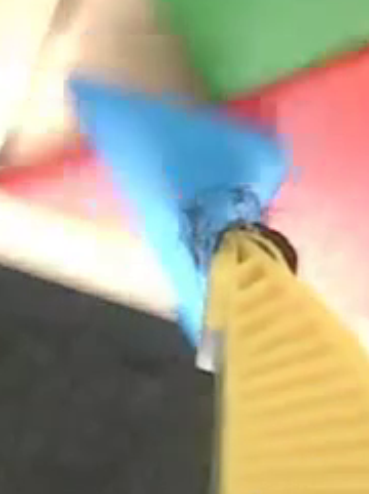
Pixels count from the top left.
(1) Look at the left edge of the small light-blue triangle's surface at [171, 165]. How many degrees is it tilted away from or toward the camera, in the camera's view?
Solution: toward by 4 degrees
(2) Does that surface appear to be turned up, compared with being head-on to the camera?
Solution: no
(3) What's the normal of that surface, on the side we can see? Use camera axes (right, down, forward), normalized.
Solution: [0.07, 0.47, -0.88]
